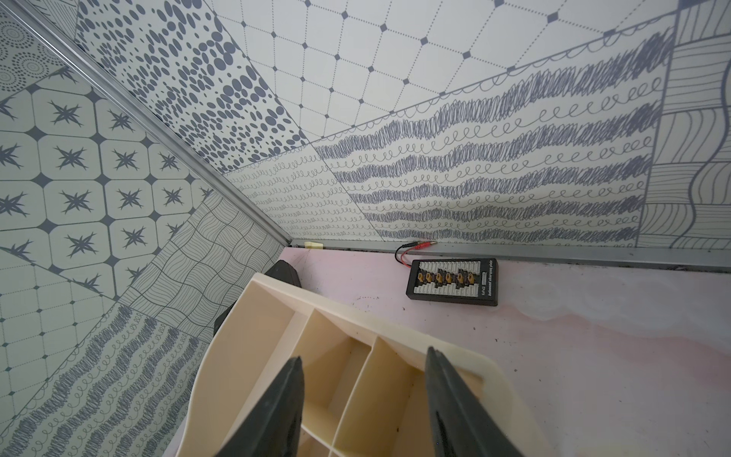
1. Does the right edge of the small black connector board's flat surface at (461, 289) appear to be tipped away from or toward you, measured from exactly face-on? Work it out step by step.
Normal (right, down, forward): [-0.52, -0.60, -0.60]
Result: Toward me
